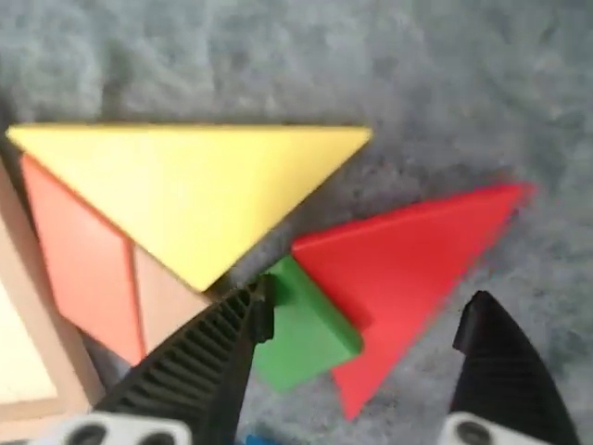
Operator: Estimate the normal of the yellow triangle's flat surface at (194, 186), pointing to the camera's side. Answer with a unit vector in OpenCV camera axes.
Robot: [-0.01, 0.38, -0.93]
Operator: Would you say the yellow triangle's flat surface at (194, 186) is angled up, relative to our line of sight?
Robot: No
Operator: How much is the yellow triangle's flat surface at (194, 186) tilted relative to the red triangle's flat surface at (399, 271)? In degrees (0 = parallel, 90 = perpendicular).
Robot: 8°
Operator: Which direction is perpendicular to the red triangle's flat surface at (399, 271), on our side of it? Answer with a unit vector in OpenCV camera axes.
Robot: [-0.13, 0.43, -0.89]
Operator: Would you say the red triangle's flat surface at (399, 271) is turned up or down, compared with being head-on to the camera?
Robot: Down
